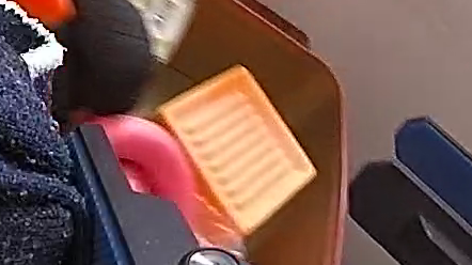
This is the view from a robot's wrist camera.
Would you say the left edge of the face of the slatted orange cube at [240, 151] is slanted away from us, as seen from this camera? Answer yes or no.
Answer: No
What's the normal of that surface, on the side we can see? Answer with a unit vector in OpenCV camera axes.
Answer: (0.56, -0.49, -0.67)
